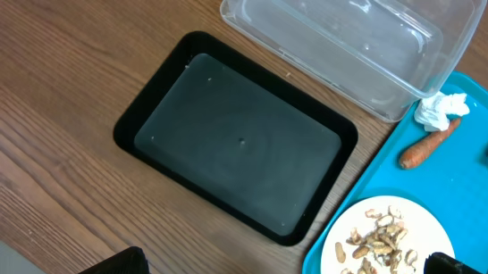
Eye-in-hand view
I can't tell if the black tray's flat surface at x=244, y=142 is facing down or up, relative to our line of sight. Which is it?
up

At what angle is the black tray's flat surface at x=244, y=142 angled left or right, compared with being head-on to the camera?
left by 1°

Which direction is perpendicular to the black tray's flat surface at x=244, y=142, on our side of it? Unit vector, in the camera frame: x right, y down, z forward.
[-0.02, -0.24, -0.97]

